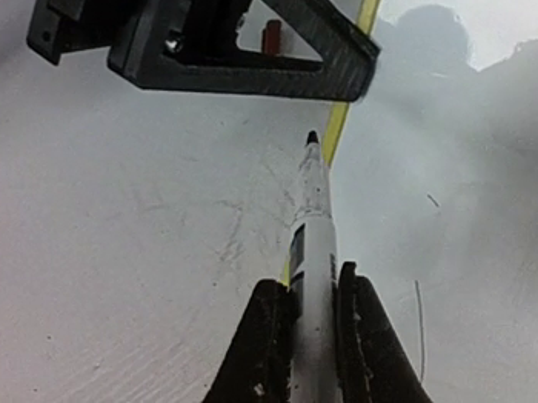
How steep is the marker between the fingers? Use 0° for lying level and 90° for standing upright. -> 26°
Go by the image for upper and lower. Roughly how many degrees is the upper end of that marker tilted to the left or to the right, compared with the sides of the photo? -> 0°
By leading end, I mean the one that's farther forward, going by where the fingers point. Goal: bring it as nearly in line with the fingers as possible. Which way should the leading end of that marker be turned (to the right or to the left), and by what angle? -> turn it 1° to the left
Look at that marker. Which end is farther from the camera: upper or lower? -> the upper end
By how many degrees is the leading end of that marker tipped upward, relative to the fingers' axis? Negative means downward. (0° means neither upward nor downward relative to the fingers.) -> -4
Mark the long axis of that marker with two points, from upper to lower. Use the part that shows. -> (315, 131) and (313, 402)
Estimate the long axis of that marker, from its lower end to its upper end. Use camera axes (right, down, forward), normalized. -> (0.08, -0.65, 0.76)
